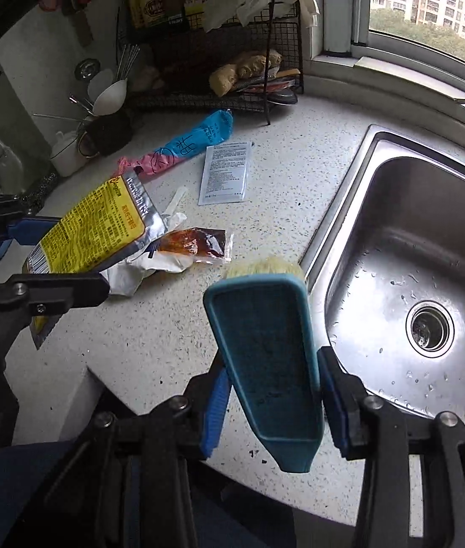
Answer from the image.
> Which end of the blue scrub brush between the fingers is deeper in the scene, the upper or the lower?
The lower end.
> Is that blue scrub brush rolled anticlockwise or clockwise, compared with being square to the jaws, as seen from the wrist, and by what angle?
10 deg anticlockwise.
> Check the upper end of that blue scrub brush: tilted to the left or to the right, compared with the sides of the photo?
To the left.
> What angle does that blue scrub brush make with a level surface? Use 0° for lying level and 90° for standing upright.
40 deg.
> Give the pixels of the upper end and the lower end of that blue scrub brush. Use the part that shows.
(251, 260) and (299, 473)
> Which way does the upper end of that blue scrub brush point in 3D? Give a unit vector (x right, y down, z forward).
[-0.22, -0.96, -0.20]
